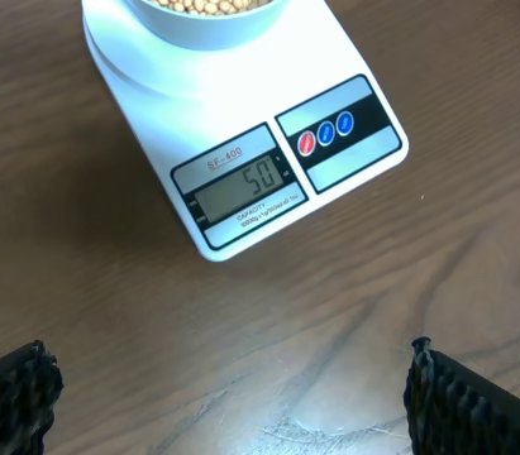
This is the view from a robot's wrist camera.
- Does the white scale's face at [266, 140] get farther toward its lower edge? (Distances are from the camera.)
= No
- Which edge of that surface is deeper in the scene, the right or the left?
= The right edge
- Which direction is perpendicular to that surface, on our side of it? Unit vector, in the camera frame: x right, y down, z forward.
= [0.18, -0.09, -0.98]
